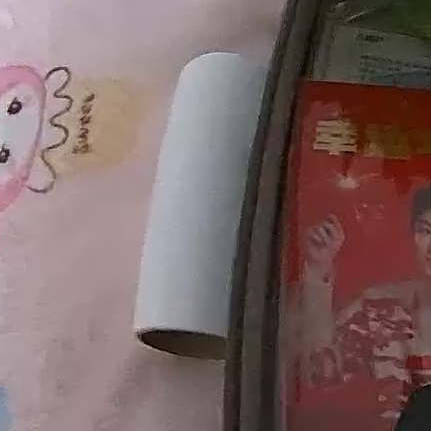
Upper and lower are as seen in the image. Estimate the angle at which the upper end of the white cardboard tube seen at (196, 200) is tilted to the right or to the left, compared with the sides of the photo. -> 10 deg right
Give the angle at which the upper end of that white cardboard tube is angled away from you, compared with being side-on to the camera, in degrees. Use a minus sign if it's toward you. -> 26
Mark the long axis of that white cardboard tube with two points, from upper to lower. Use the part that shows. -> (231, 49) and (177, 355)
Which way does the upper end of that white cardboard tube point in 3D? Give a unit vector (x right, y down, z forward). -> (0.16, -0.90, 0.40)
